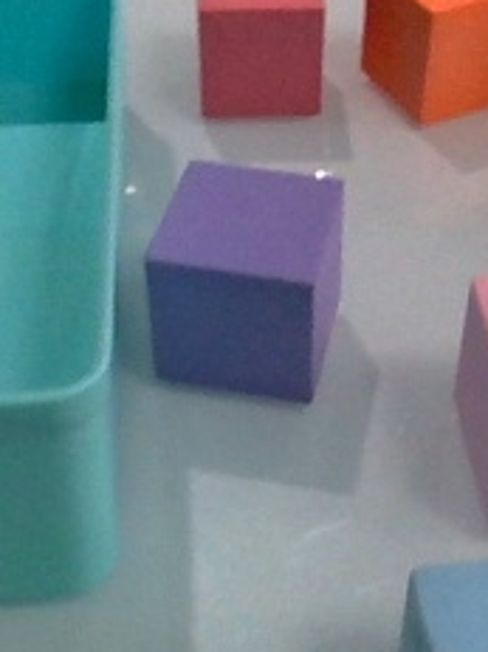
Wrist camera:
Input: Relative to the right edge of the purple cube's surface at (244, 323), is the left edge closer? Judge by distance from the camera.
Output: No
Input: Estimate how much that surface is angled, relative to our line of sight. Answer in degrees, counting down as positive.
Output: 46
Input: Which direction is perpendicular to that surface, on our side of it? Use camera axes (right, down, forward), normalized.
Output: (-0.19, 0.71, -0.68)
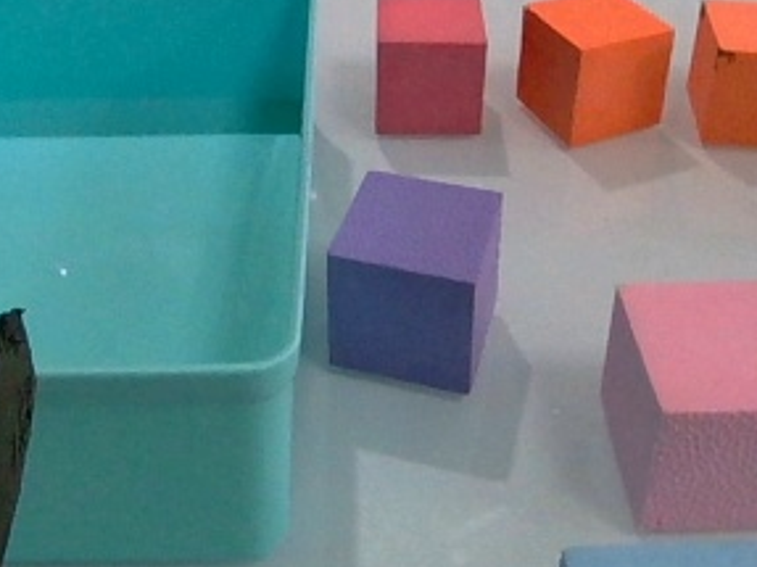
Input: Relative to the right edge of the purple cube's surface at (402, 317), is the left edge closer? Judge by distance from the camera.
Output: No
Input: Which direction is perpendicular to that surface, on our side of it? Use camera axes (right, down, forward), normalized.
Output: (-0.23, 0.68, -0.70)
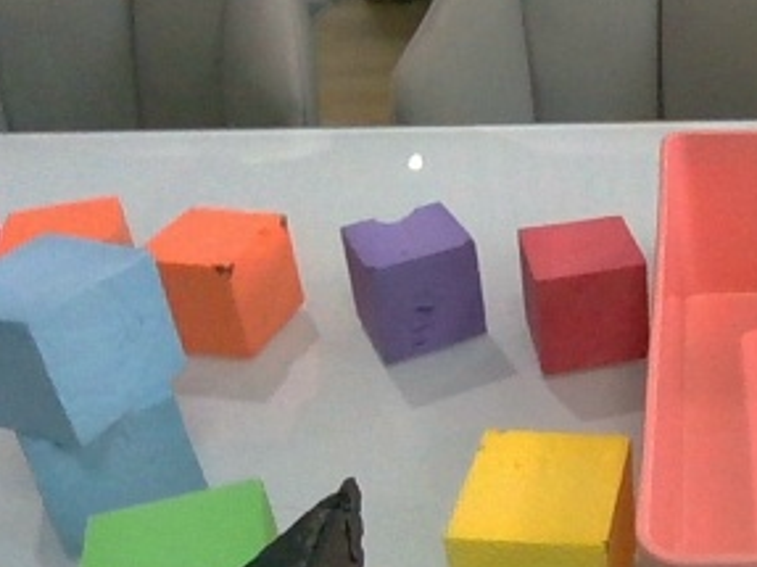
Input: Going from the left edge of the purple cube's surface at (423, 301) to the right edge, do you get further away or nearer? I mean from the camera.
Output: Further away
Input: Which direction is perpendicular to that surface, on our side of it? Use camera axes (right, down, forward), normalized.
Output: (0.29, 0.47, -0.83)
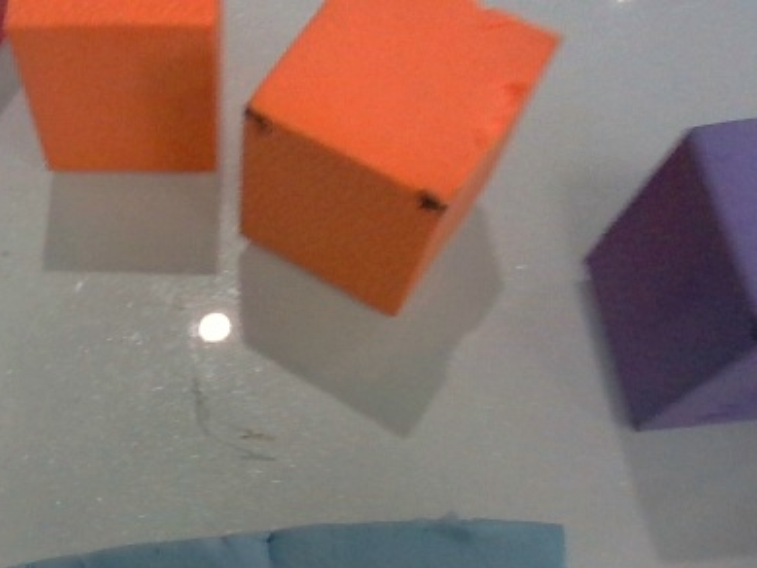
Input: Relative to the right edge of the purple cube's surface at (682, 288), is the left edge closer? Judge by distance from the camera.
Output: No
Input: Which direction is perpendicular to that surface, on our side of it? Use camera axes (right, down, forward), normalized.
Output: (-0.96, 0.12, -0.25)
